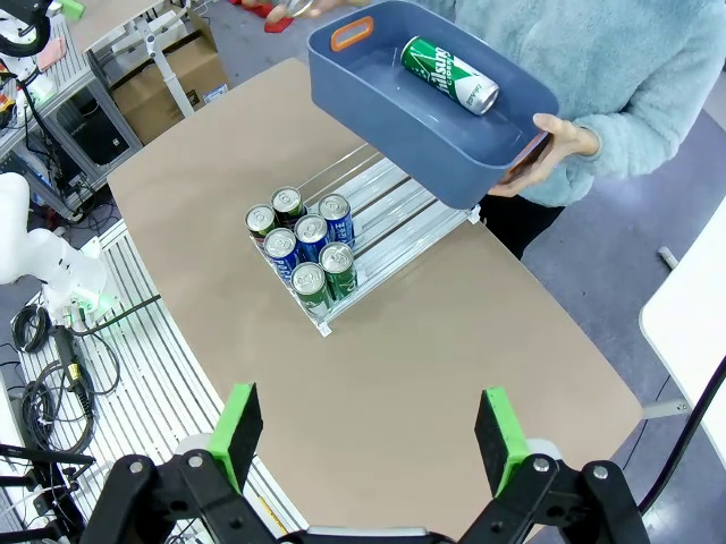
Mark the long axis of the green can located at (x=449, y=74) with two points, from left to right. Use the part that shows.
(x=404, y=47) and (x=492, y=104)

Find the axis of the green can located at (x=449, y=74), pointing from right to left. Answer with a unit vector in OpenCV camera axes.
(-0.70, -0.67, 0.26)

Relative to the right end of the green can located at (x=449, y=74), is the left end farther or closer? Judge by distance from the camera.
farther

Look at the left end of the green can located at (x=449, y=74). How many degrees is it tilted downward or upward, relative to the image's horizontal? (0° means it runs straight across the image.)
upward by 33 degrees

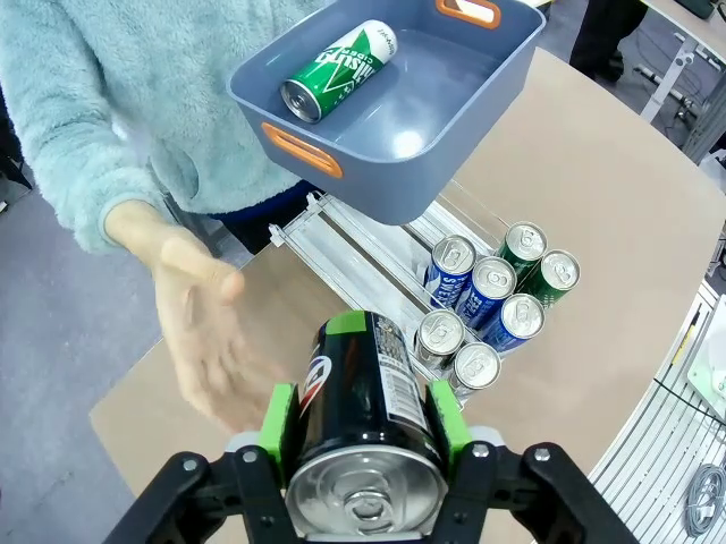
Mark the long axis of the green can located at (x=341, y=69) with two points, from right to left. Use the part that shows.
(x=391, y=29) and (x=293, y=112)

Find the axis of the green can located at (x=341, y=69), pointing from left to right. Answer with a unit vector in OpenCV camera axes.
(0.62, -0.75, 0.23)

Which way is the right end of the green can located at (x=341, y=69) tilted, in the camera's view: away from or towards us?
away from us

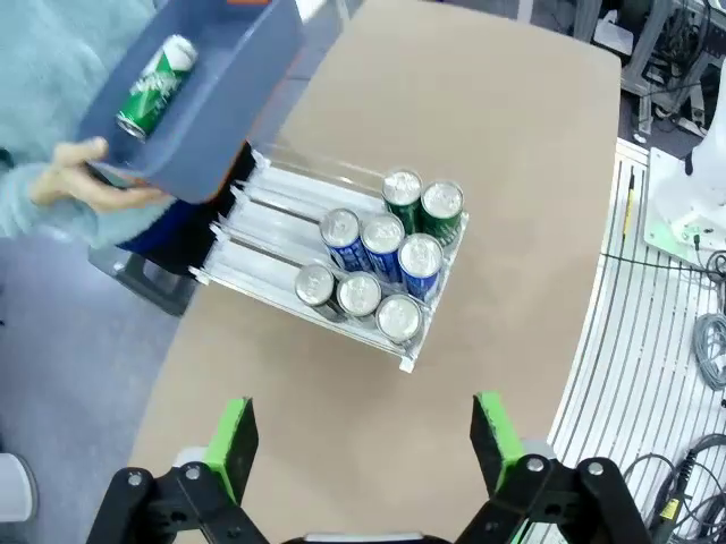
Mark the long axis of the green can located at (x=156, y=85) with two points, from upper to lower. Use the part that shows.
(x=187, y=40) and (x=128, y=132)

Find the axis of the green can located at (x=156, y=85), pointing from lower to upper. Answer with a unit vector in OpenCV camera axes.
(0.40, -0.91, 0.11)

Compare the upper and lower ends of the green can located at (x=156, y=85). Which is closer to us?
the lower end

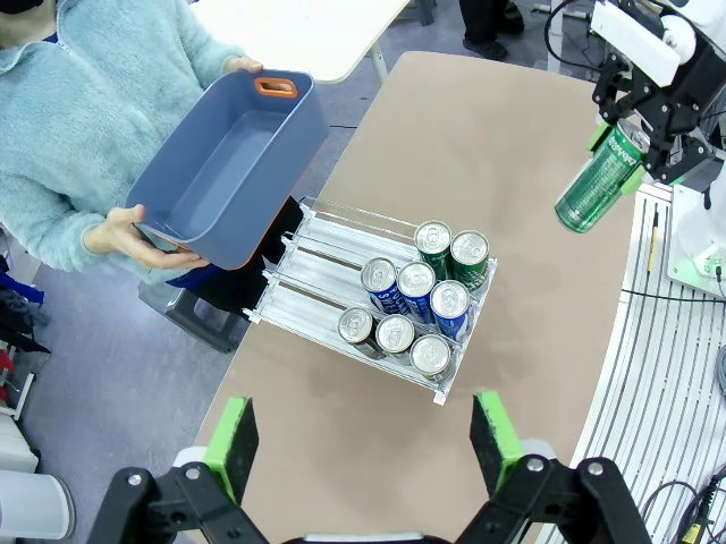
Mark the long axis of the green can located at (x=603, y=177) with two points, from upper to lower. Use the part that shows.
(x=638, y=128) and (x=566, y=226)

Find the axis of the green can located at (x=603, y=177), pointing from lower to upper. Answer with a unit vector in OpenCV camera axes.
(0.14, -0.52, -0.84)

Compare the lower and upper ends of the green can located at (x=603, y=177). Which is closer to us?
the upper end

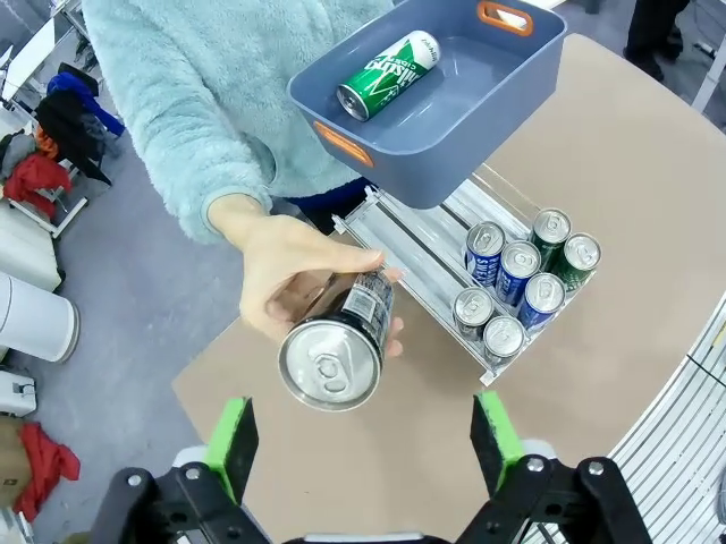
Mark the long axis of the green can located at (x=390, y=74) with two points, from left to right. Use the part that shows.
(x=347, y=111) and (x=434, y=38)

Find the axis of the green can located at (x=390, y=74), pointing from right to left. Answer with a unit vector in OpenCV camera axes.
(-0.69, 0.72, -0.08)

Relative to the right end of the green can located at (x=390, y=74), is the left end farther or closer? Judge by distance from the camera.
closer

